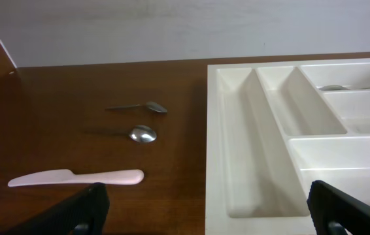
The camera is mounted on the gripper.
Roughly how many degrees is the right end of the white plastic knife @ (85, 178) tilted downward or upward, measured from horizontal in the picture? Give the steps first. Ends: right (143, 178); left (9, 178)
Result: 0 degrees
